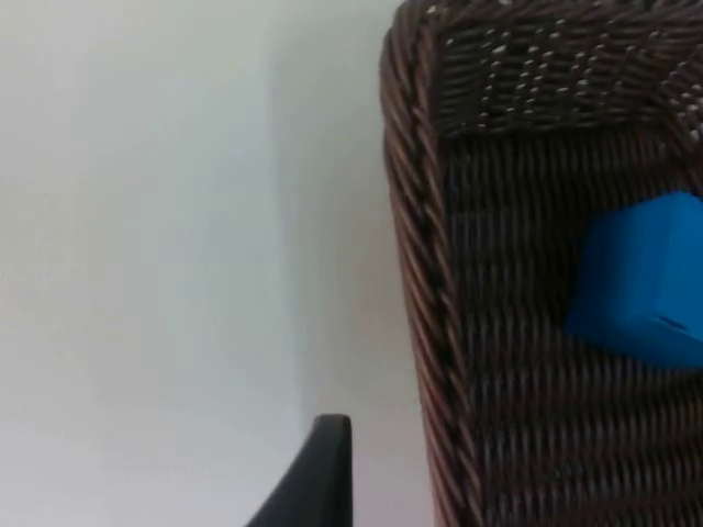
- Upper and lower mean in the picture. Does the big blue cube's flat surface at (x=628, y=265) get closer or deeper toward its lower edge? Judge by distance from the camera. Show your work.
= Normal (right, down, forward): (-0.91, -0.36, -0.20)
Result: Closer
